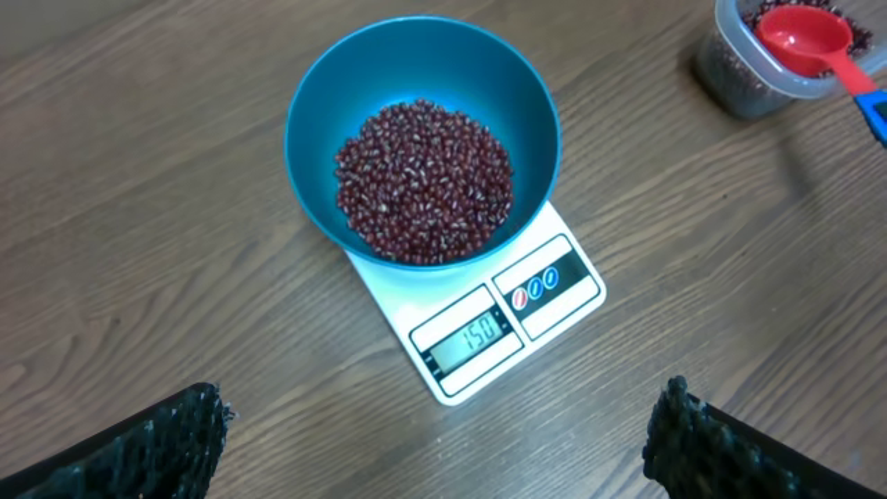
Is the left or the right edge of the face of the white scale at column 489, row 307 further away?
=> Right.
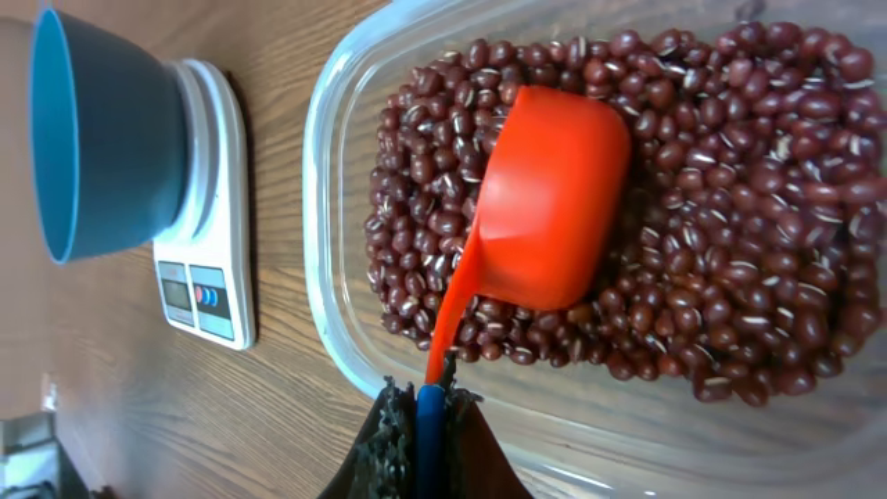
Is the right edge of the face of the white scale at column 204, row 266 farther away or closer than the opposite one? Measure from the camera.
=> Closer.
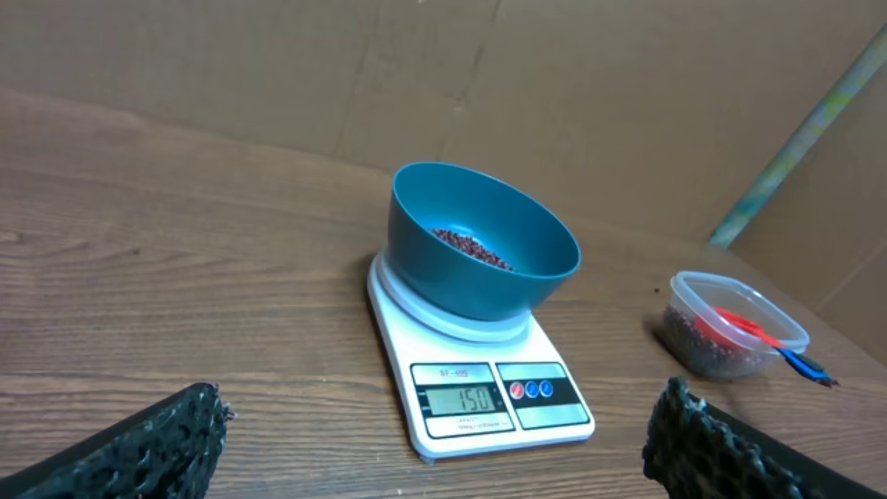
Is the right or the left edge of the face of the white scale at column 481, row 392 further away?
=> Right.
